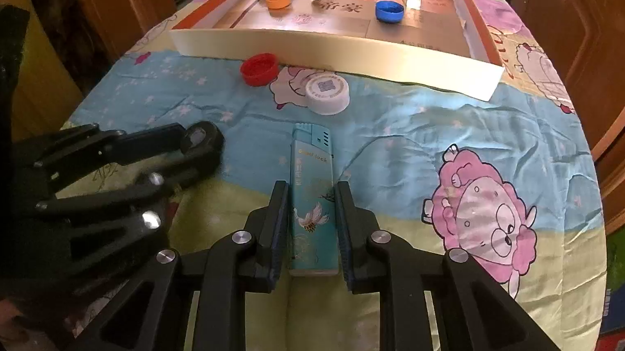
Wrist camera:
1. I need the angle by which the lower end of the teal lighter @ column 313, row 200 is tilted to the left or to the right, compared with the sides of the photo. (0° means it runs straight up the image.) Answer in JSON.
{"direction": "right", "degrees": 2}
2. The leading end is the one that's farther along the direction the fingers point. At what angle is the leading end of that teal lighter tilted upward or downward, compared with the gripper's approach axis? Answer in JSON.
{"direction": "up", "degrees": 33}
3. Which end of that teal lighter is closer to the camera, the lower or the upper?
The lower end
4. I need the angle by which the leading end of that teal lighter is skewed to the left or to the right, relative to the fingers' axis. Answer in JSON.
{"direction": "left", "degrees": 2}
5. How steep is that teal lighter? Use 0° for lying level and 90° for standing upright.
2°
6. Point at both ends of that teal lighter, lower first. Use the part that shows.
column 315, row 276 and column 311, row 122
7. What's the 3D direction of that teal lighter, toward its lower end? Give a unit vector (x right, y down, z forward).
(0.02, 0.87, -0.50)
